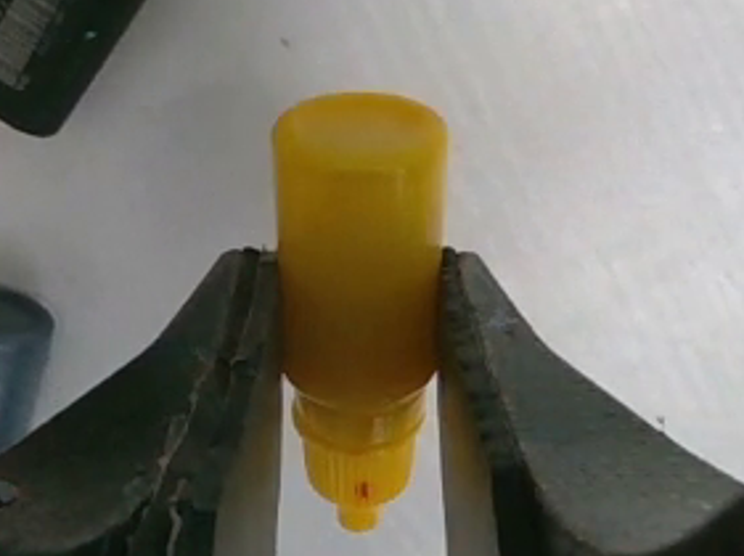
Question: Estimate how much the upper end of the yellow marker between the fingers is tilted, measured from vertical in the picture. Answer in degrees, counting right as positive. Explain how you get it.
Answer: Ends: upper [354, 93]; lower [372, 530]
Result: -2

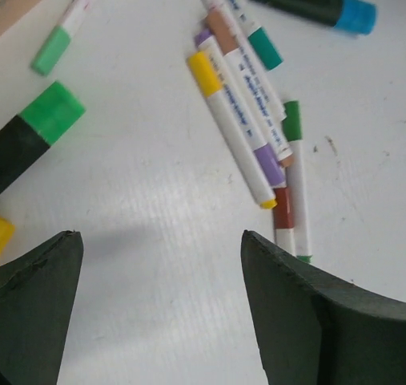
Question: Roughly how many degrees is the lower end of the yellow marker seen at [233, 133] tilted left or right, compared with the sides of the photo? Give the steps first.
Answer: Ends: lower [269, 209]; upper [195, 54]
Result: 25° right.

